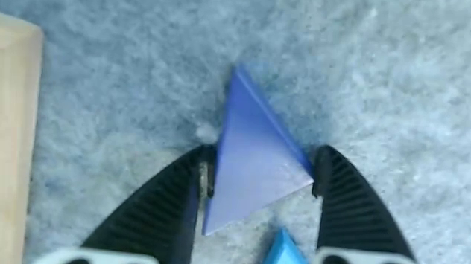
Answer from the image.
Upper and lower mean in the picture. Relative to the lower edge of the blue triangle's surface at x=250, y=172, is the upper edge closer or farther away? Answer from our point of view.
closer
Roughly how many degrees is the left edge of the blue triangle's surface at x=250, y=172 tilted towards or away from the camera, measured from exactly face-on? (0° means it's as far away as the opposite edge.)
4 deg away from the camera
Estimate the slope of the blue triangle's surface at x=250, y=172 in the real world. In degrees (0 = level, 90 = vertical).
3 deg
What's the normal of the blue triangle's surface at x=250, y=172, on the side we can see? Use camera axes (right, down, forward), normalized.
x=-0.09, y=0.50, z=-0.86
